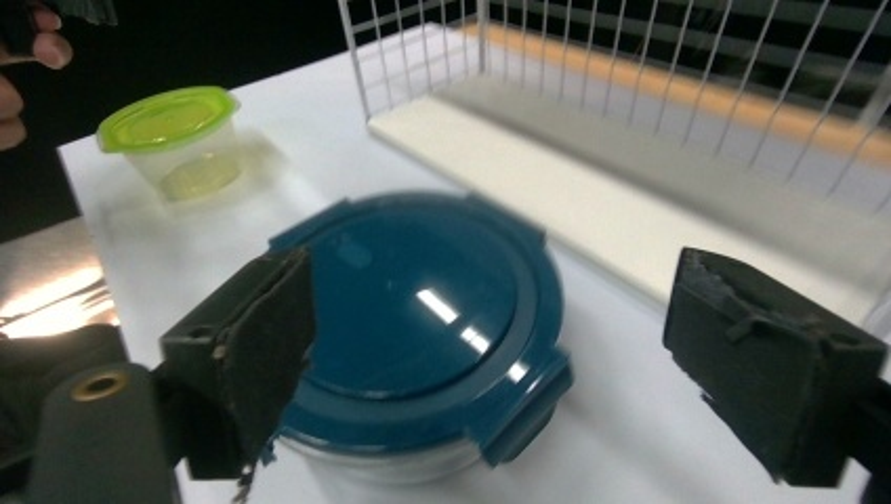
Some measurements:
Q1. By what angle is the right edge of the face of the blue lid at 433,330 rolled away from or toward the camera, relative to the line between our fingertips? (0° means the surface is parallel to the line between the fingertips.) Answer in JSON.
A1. {"direction": "toward", "degrees": 5}

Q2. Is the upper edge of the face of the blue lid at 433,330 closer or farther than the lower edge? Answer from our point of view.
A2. farther

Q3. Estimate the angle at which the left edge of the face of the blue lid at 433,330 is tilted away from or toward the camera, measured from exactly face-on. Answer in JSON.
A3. {"direction": "away", "degrees": 7}

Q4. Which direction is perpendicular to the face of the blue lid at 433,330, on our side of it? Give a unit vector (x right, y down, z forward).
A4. [-0.08, -0.72, -0.69]

